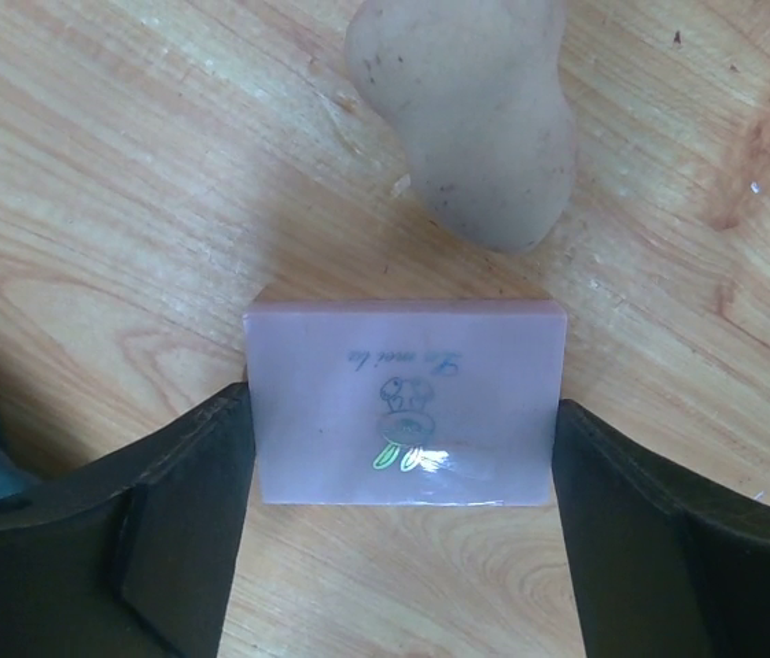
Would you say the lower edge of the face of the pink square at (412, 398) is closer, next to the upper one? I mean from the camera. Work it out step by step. Normal (right, down, forward): [-0.04, 0.28, -0.96]
Result: No.
